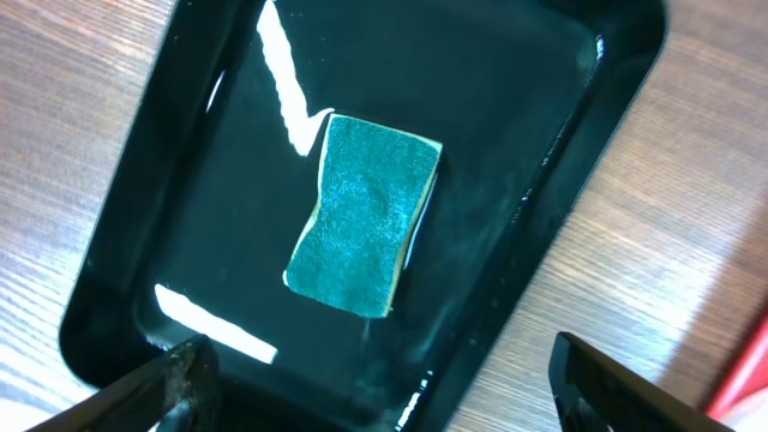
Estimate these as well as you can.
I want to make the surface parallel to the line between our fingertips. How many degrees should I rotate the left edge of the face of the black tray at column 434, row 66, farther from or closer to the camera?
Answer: turn it closer to the camera by 3°
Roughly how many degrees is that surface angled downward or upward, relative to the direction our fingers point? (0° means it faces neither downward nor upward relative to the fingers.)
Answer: up by 17°
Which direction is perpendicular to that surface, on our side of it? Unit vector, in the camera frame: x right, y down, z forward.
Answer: x=-0.05, y=0.15, z=-0.99
